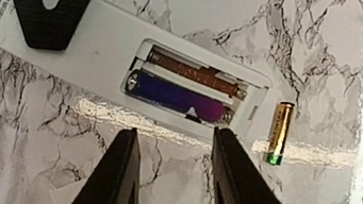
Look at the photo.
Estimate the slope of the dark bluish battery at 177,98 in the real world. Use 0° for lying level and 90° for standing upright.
35 degrees
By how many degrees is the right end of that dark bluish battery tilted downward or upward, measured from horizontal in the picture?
20 degrees downward
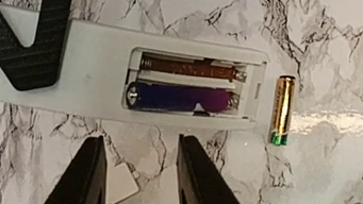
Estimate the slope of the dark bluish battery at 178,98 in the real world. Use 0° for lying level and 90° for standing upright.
48 degrees
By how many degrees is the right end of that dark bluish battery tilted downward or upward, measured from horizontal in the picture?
4 degrees downward
